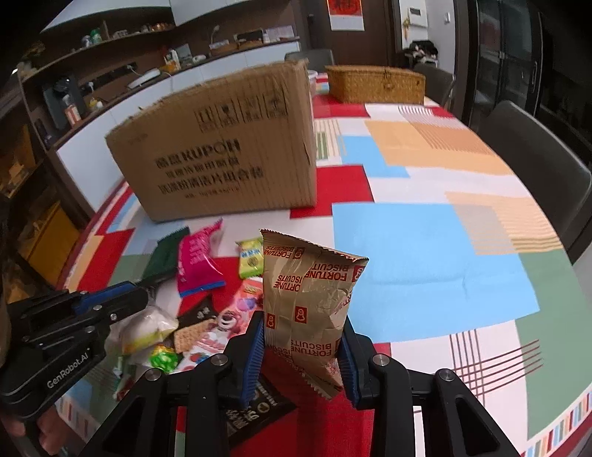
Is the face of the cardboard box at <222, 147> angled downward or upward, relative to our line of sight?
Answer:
down
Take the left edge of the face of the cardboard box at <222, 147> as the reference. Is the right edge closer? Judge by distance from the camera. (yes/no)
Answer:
yes
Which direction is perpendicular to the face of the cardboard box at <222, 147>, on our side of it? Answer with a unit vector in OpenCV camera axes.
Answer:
(-0.08, 0.73, -0.68)
